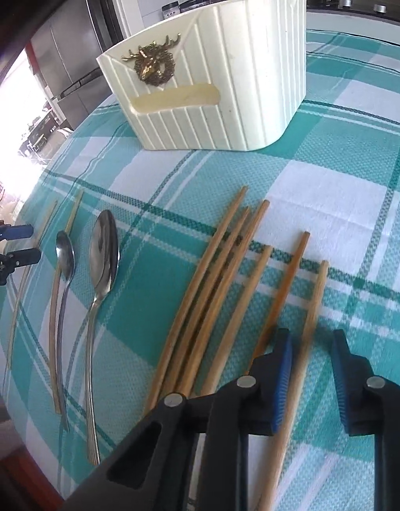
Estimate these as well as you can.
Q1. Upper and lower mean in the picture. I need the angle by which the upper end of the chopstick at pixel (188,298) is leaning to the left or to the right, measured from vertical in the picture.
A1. to the right by 23°

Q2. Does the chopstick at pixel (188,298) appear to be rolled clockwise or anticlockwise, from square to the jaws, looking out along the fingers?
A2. clockwise

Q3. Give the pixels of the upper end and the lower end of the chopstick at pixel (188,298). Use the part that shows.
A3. (246,186) and (148,415)

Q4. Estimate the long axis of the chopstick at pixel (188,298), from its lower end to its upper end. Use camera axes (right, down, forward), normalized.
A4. (0.45, -0.87, 0.20)

